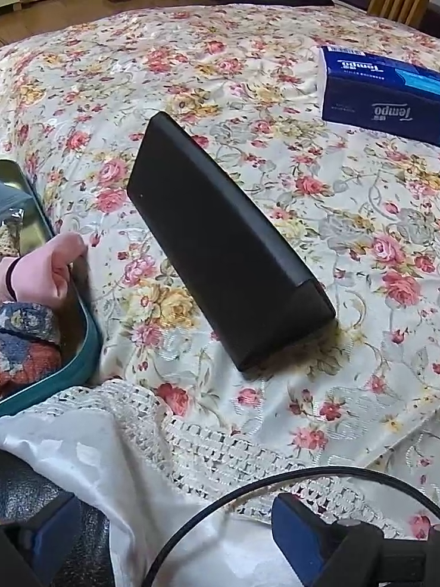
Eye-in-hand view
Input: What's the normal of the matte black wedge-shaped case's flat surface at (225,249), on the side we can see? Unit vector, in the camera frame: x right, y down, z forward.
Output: [-0.79, 0.12, -0.61]
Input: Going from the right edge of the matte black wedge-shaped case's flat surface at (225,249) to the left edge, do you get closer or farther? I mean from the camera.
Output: farther
